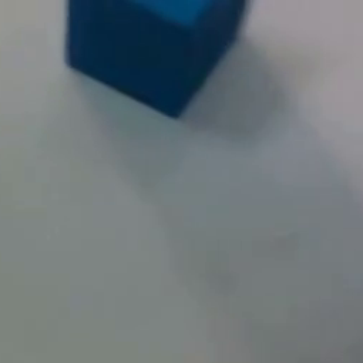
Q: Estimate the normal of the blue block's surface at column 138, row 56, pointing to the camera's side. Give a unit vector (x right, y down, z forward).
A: (-0.41, 0.80, -0.44)
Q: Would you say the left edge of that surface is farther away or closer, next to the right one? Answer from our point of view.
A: Farther away
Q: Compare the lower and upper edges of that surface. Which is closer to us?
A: Upper
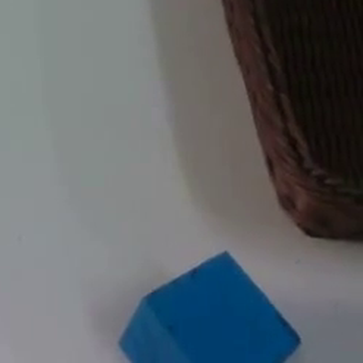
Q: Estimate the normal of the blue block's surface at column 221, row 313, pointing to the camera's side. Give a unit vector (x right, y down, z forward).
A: (0.19, -0.58, -0.79)
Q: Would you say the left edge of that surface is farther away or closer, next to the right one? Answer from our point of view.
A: Closer
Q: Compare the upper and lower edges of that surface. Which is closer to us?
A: Lower
